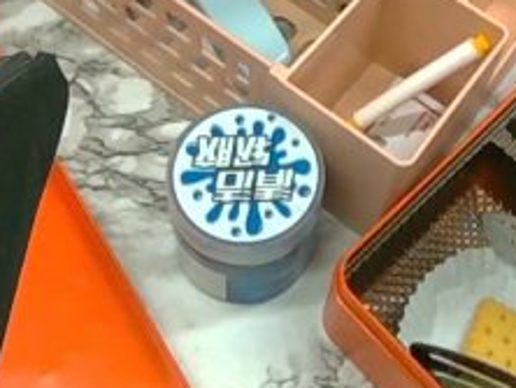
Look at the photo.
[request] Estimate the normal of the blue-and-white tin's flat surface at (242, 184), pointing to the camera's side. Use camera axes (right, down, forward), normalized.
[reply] [-0.03, -0.36, -0.93]
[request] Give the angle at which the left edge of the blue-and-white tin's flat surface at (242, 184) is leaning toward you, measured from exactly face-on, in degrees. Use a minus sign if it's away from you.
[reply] -3
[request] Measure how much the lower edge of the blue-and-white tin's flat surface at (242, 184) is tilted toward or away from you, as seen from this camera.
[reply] Toward by 22°
